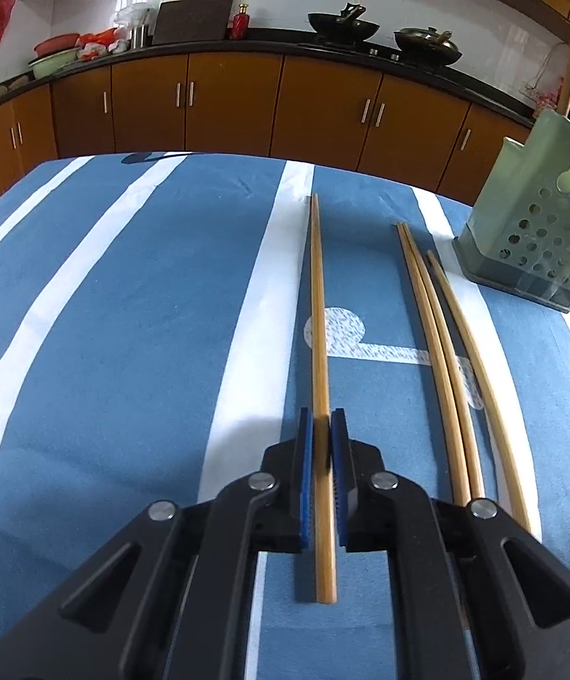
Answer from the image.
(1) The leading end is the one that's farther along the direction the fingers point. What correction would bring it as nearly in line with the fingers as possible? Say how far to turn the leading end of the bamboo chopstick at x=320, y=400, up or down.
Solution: Turn it down by 37°
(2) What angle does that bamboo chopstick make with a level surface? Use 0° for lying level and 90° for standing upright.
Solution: 1°
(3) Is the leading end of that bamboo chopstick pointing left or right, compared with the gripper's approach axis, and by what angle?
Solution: Left by 2°
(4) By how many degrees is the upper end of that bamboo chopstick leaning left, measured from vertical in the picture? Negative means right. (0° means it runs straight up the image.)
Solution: 2
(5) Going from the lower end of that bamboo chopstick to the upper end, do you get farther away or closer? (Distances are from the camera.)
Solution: Farther away
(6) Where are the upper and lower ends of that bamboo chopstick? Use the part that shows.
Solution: x=314, y=194 and x=327, y=603
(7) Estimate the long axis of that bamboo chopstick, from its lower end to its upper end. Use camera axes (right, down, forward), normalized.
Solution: (0.04, -0.79, 0.62)
